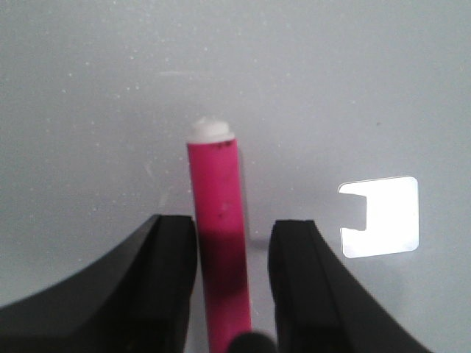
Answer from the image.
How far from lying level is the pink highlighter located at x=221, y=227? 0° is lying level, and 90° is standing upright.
3°
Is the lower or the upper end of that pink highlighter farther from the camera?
lower
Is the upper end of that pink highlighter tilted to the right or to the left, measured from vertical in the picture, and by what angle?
left by 4°
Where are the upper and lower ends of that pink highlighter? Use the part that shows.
x=213, y=118 and x=230, y=352
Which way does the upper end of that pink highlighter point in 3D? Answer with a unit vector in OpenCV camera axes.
x=-0.06, y=-0.96, z=-0.28
